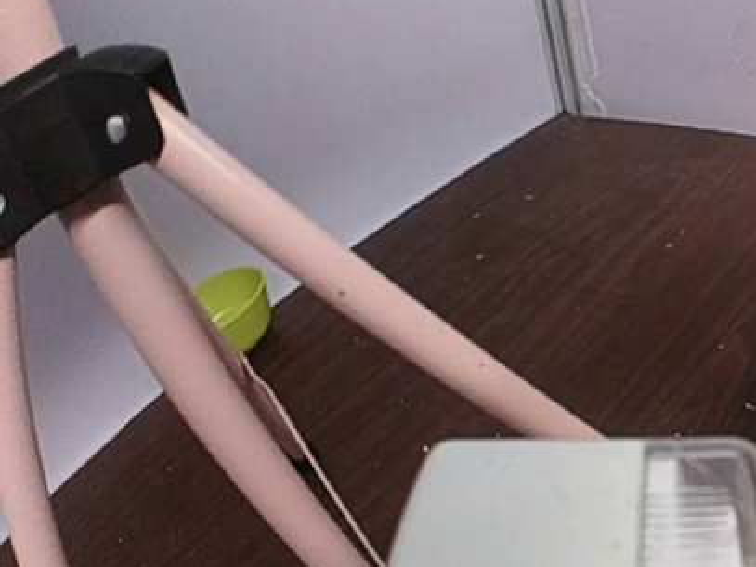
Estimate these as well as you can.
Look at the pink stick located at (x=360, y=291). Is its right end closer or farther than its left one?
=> Farther.
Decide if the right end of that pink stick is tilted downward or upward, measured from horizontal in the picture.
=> Down.
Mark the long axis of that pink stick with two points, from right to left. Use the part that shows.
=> (x=587, y=452) and (x=141, y=116)
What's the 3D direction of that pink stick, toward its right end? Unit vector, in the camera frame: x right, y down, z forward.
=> [0.77, 0.58, 0.26]
